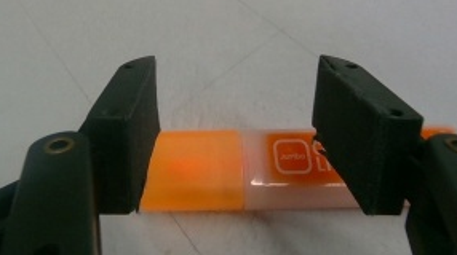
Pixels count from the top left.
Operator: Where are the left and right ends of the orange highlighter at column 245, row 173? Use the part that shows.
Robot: column 143, row 168 and column 354, row 178
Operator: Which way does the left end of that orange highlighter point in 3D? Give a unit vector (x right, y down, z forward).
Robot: [-1.00, -0.03, 0.03]
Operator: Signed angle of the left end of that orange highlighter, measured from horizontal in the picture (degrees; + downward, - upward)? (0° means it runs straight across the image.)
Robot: -3
